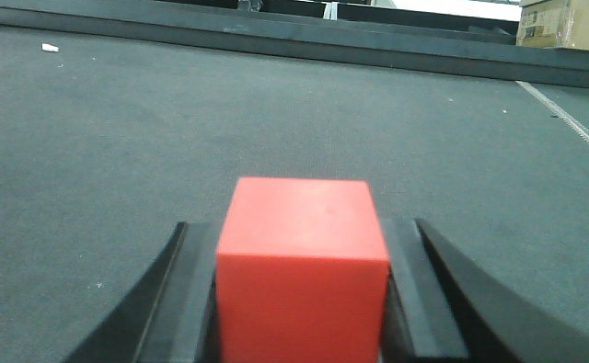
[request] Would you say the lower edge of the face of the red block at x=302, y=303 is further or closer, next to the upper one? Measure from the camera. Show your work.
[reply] Normal (right, down, forward): x=0.07, y=0.46, z=-0.88
Result: further
